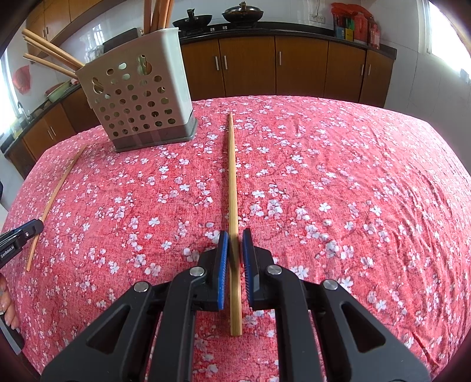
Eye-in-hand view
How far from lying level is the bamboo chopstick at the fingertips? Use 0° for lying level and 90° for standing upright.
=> 1°.
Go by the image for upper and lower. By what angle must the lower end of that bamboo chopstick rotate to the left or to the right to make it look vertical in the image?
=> Turn it left by 1°.
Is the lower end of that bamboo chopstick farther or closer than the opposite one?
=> Closer.
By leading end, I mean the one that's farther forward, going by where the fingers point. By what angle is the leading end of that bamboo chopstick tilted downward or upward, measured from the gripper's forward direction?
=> Up by 36°.
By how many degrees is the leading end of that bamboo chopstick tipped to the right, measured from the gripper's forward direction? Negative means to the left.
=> -2
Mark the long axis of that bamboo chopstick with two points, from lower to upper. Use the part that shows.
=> (x=236, y=335) and (x=231, y=112)
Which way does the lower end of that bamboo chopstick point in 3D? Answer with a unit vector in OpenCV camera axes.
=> (0.03, 0.78, -0.63)
